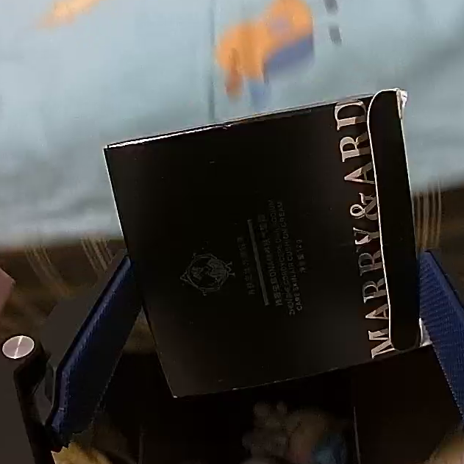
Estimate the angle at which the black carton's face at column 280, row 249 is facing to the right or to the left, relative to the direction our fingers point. left by 1 degree
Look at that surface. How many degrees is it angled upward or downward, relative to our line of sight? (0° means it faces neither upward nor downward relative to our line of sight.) down by 16 degrees
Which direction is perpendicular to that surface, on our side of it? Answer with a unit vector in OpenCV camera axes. [-0.11, 0.23, -0.97]
